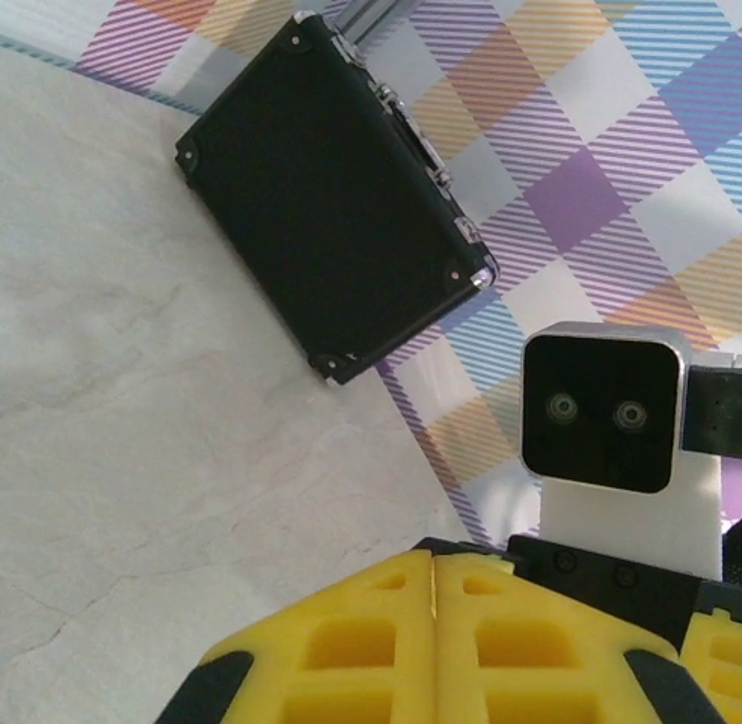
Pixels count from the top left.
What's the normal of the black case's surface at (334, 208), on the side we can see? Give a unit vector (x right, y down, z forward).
(-0.42, 0.26, -0.87)
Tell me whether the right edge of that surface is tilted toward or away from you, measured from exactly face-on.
Toward me.
